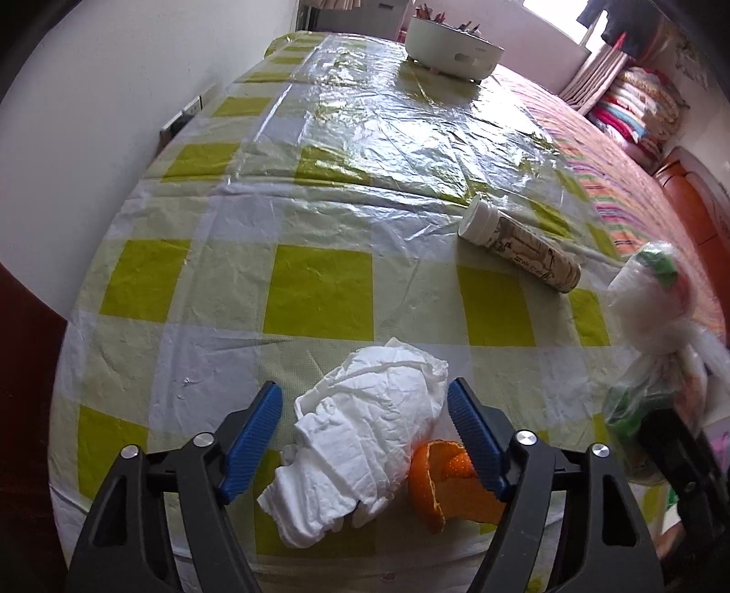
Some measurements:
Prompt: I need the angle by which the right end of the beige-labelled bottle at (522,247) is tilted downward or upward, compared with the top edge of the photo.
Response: Downward by 32°.

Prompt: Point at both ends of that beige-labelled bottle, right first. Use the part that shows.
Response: (577,284) and (464,214)

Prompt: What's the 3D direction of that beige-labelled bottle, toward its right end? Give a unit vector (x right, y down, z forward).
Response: [0.92, 0.40, 0.01]

